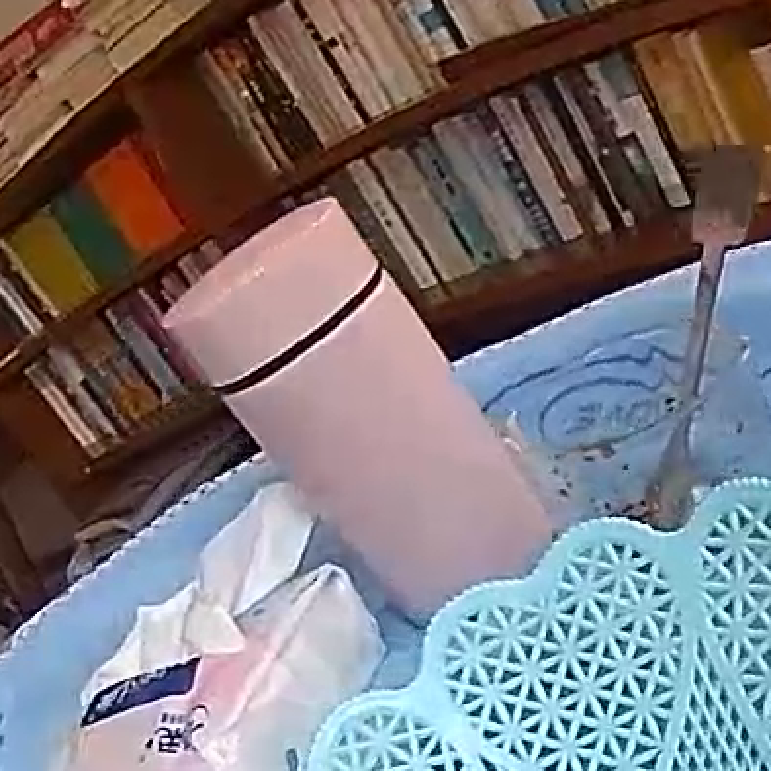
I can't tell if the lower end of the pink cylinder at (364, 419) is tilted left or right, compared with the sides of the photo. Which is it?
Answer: Right
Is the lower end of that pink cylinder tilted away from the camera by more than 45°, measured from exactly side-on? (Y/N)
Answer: N
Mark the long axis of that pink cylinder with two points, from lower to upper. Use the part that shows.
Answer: (492, 595) and (239, 246)
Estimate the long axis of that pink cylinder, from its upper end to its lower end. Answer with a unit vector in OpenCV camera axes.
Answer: (0.54, 0.77, 0.35)
